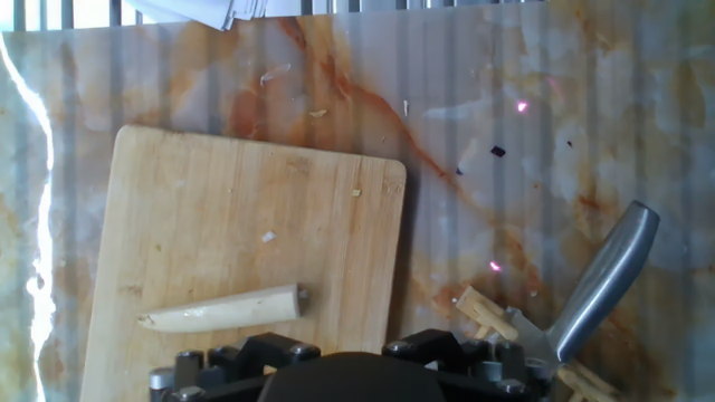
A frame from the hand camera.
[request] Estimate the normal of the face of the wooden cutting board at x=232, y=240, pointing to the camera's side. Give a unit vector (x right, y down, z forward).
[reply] x=0.02, y=-0.01, z=-1.00
